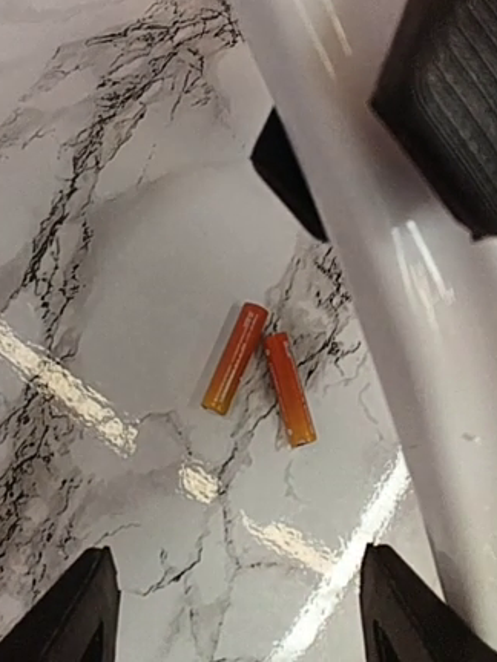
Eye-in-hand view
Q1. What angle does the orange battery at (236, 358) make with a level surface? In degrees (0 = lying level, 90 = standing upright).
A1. 0 degrees

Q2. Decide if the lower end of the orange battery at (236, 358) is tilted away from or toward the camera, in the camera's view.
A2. toward

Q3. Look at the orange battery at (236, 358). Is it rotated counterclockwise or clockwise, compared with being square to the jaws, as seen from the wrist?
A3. clockwise

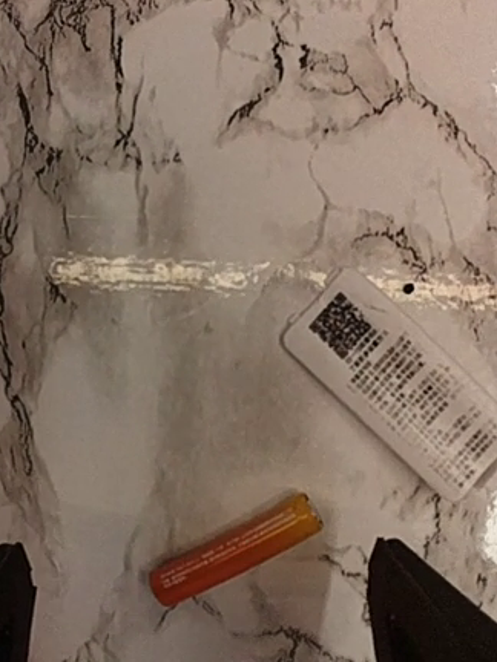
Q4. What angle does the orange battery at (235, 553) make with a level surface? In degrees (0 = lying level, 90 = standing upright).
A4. 2 degrees

